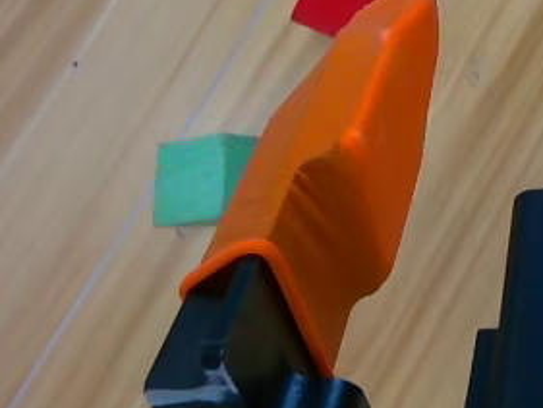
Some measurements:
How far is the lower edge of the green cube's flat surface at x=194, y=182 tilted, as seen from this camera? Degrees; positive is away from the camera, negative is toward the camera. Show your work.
Normal (right, down, forward): [-0.64, -0.05, -0.77]
Result: -6
